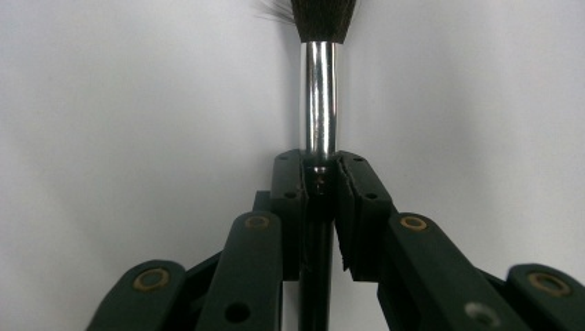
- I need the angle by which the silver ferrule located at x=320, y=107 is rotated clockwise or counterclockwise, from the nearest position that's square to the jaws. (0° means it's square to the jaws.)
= 0 deg
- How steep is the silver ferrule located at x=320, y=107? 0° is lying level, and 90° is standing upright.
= 2 deg
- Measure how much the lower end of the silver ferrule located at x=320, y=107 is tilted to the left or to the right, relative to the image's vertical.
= 2 deg left
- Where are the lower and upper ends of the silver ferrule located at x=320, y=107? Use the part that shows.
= x=317, y=168 and x=322, y=42
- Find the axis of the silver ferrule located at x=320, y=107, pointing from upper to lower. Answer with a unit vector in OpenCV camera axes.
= (-0.01, 0.95, 0.32)
